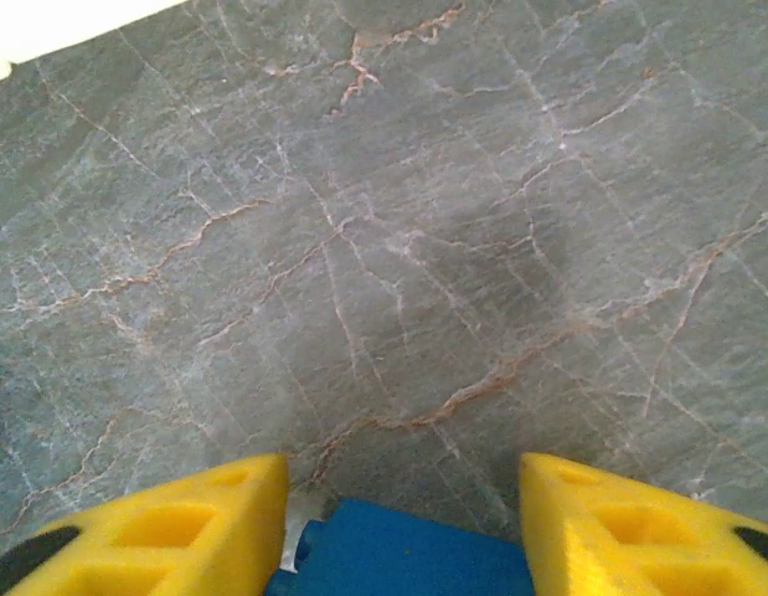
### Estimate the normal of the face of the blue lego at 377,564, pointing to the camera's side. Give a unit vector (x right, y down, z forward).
[0.05, -0.92, -0.39]

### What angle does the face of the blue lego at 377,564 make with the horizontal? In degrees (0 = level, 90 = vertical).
72°.

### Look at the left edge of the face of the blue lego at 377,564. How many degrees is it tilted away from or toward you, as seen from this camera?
Toward by 3°.

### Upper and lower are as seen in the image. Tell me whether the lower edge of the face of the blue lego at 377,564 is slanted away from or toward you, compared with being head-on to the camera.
Toward.

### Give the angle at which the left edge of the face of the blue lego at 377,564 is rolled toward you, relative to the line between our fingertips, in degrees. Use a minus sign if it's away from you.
4

